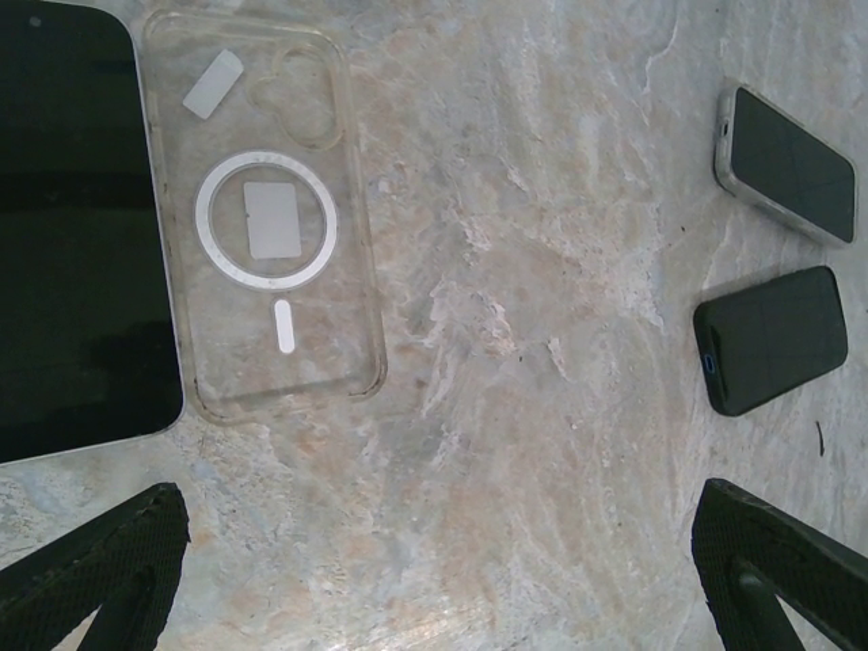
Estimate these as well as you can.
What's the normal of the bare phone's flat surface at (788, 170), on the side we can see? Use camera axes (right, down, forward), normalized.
x=0.45, y=-0.08, z=-0.89
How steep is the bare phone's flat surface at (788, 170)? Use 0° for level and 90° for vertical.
1°.
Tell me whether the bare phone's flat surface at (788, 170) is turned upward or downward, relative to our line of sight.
Up.
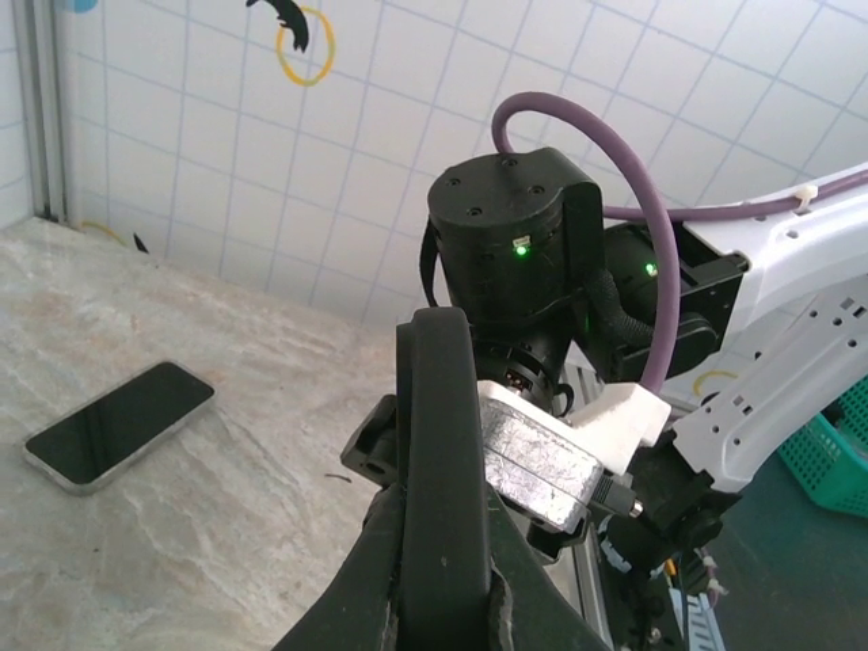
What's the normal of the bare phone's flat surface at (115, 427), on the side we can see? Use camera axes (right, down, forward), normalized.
x=0.31, y=-0.78, z=-0.55
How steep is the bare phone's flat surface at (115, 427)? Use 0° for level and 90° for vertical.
1°.
